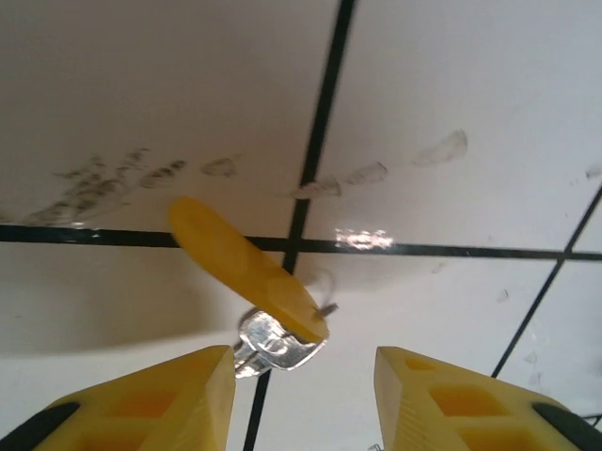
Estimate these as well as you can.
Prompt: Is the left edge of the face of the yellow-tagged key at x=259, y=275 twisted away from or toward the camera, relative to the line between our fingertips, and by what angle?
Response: Toward by 50 degrees

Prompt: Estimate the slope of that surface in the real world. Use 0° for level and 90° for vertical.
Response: 79 degrees

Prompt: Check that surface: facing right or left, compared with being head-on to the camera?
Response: Right

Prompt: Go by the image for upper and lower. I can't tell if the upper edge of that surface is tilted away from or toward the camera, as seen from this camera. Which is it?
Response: Away

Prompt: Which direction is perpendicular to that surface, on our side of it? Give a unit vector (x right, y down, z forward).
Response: [0.76, -0.58, -0.29]

